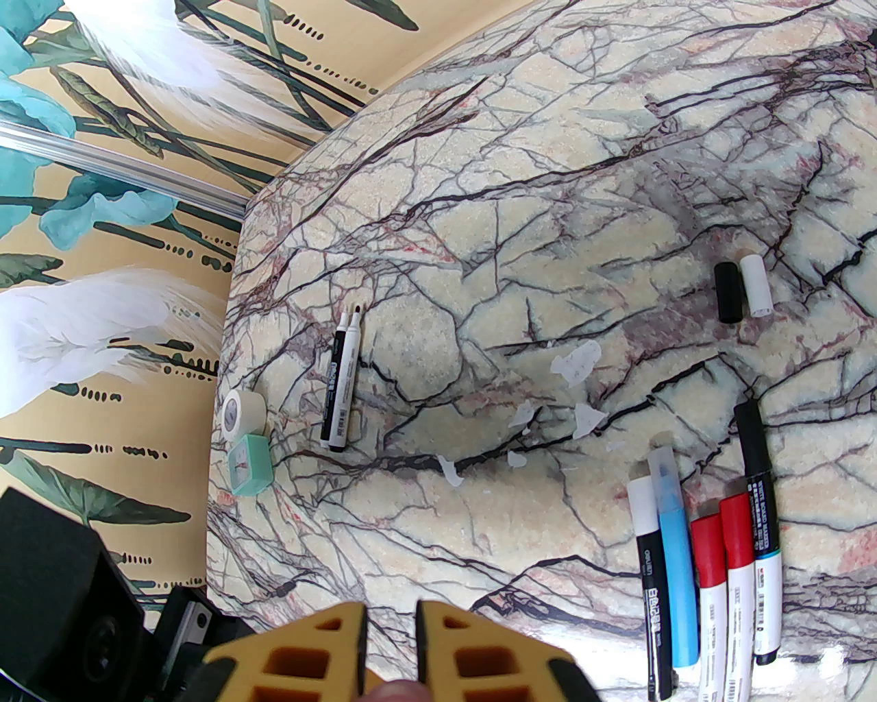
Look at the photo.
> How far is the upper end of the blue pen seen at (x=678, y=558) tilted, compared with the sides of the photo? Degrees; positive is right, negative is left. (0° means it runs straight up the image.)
-7
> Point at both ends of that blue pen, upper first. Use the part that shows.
(x=658, y=448) and (x=686, y=666)
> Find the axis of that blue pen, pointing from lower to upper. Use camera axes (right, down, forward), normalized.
[-0.15, -0.90, 0.42]
